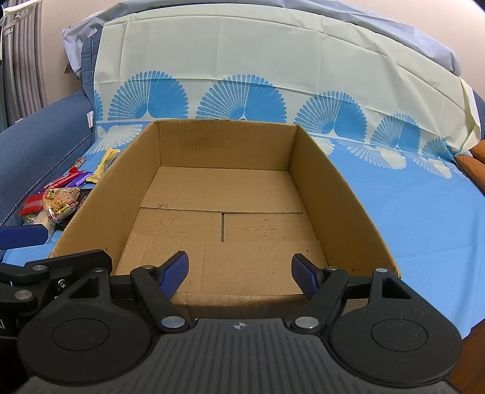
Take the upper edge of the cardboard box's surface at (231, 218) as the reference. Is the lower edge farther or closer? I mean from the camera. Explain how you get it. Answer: Normal (right, down, forward): [0.07, -0.79, -0.61]
Result: Closer.
